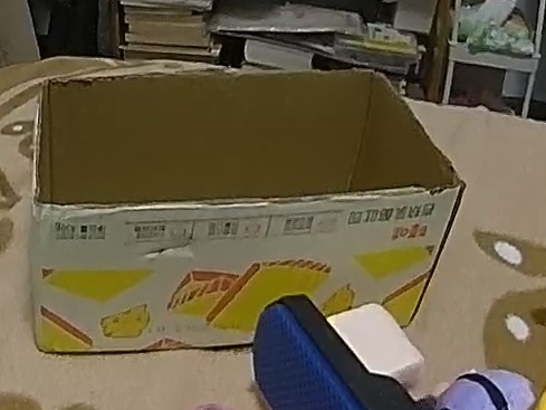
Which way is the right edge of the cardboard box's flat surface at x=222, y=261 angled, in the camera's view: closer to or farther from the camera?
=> Farther
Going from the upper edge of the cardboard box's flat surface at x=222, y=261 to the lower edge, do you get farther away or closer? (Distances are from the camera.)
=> Farther away
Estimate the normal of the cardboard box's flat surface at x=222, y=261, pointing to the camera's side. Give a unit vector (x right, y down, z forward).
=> (0.26, 0.62, -0.74)
